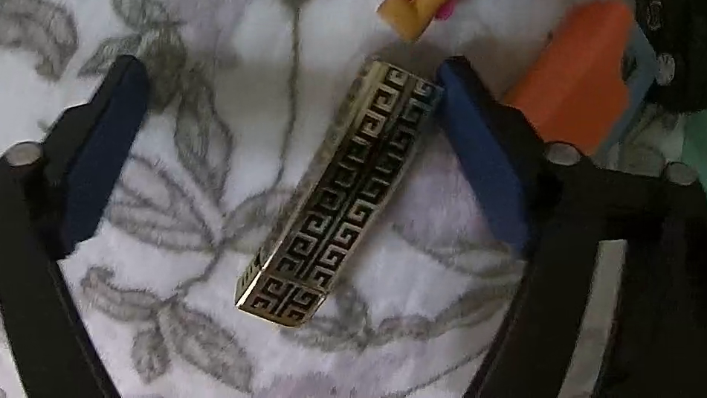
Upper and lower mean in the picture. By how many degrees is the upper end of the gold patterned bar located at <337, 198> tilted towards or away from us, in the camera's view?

14° towards

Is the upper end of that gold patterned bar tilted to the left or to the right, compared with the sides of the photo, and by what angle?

29° right

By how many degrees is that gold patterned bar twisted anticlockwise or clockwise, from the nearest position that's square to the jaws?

30° clockwise

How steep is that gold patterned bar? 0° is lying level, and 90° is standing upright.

1°

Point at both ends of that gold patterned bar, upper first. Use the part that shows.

<404, 68> and <261, 321>

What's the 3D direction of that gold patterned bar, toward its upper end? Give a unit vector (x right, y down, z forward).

x=0.45, y=-0.87, z=-0.21

